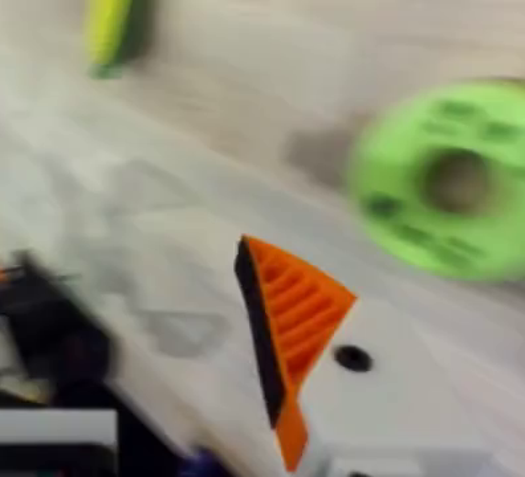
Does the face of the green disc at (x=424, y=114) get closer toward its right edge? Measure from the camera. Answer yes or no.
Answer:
yes
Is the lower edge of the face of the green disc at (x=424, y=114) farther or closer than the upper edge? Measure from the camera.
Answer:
farther
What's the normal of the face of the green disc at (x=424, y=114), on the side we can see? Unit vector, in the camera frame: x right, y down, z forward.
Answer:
(-0.55, 0.34, -0.76)
